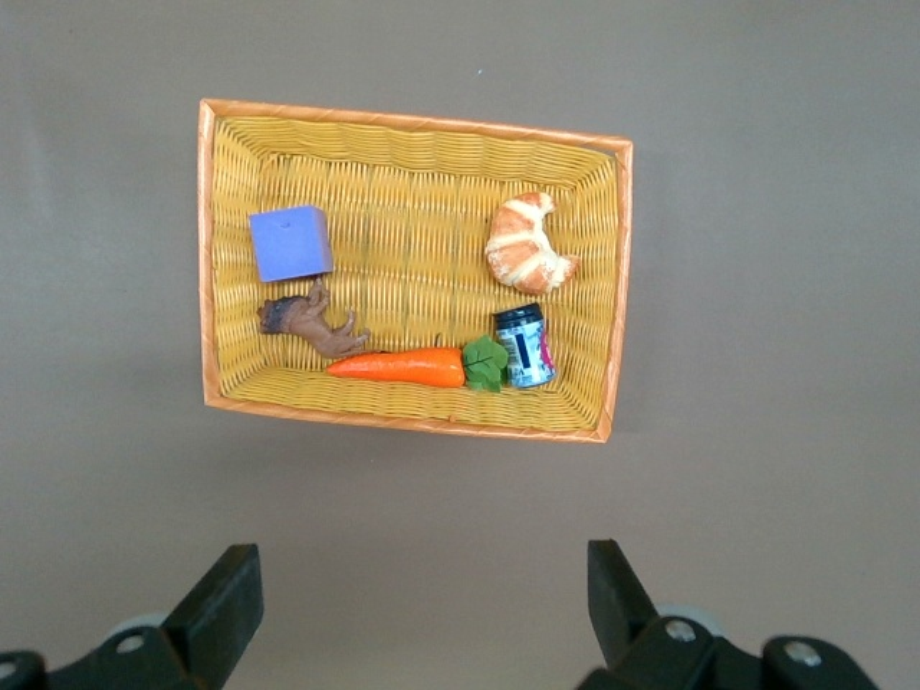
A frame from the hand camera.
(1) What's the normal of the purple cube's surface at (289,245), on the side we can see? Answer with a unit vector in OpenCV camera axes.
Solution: x=0.03, y=0.13, z=-0.99
